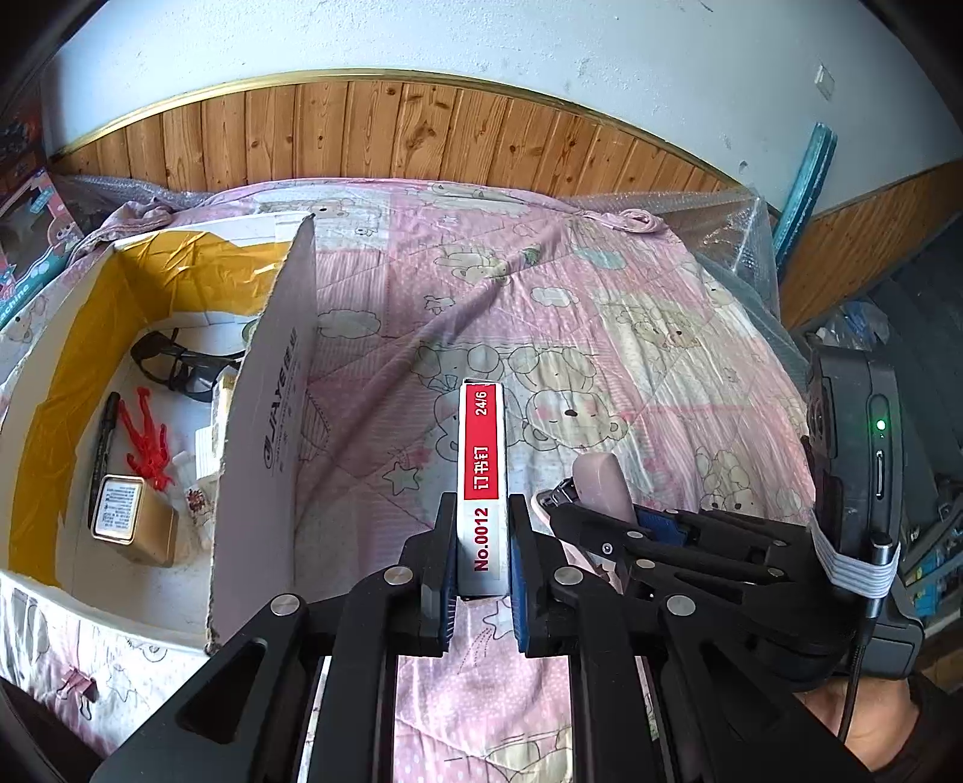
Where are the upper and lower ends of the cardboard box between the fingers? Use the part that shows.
(483, 380) and (484, 597)
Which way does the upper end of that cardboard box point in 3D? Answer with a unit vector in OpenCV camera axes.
[0.00, -0.86, 0.52]
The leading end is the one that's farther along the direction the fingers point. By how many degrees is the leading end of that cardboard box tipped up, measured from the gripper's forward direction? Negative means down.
46
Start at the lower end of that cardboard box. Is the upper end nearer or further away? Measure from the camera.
Further away
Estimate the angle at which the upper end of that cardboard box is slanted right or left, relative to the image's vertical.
0 deg
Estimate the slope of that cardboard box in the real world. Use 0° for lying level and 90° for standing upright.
9 deg
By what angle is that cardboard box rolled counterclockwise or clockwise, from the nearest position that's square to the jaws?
0 deg
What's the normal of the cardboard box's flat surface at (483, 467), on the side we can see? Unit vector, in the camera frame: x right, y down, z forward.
[0.04, -0.54, -0.84]
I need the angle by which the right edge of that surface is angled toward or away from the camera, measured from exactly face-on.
3 deg away
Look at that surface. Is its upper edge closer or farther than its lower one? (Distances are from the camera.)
Farther
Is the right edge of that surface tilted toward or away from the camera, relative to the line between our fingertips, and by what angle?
2 deg away
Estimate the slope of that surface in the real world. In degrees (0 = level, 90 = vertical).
12 deg
